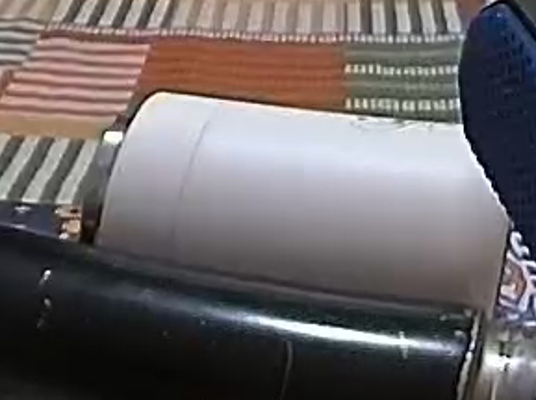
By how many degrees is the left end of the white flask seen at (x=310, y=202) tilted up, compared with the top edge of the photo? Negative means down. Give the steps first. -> Ends: left (x=108, y=163); right (x=512, y=231)
Result: 10
